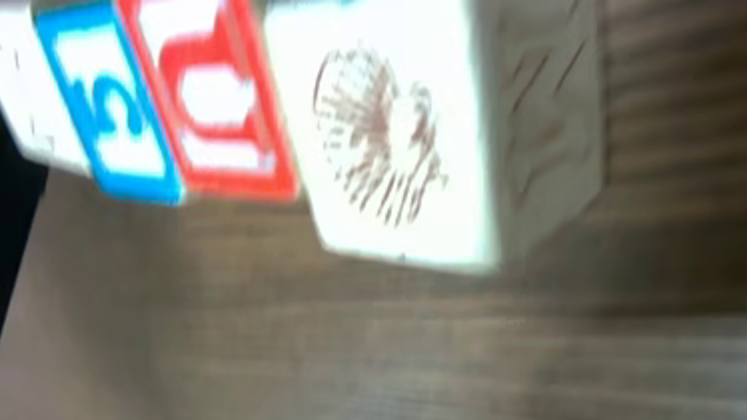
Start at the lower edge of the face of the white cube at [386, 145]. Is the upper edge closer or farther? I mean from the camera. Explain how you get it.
Normal (right, down, forward): x=-0.62, y=0.38, z=-0.69
Result: Closer
